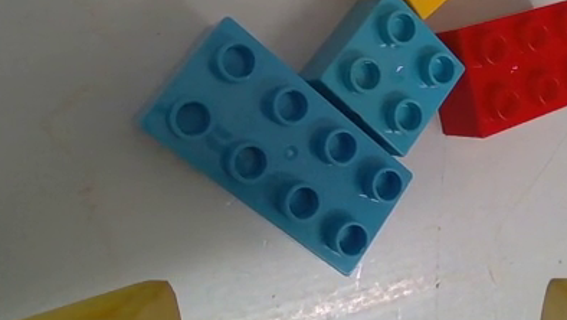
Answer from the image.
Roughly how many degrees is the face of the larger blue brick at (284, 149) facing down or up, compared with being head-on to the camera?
Down by 3°
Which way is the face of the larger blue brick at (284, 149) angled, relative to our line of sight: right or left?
Right
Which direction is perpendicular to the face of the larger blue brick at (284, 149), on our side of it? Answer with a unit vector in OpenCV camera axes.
[0.35, 0.06, -0.93]
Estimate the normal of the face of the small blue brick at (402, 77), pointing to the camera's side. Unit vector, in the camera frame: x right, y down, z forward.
[0.32, 0.08, -0.94]
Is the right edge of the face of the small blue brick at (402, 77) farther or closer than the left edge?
Farther
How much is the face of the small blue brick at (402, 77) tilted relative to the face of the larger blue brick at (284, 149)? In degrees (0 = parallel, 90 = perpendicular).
3°
